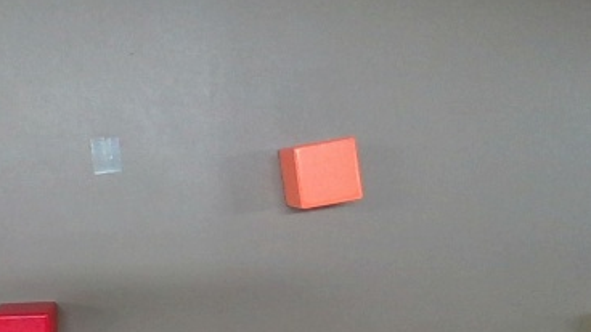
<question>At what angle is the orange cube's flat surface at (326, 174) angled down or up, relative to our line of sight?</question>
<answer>0 deg</answer>
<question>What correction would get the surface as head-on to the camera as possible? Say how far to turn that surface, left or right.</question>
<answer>turn it left by 17 deg</answer>
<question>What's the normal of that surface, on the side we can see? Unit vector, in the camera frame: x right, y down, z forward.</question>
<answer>(0.25, -0.01, -0.97)</answer>
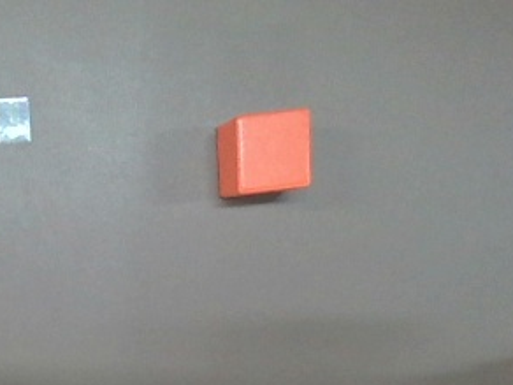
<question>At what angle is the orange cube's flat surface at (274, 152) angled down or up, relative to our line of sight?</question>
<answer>up by 6 deg</answer>
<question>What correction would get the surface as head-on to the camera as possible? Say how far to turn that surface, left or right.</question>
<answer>turn it left by 19 deg</answer>
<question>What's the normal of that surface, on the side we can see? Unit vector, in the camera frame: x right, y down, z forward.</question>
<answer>(0.31, -0.04, -0.95)</answer>
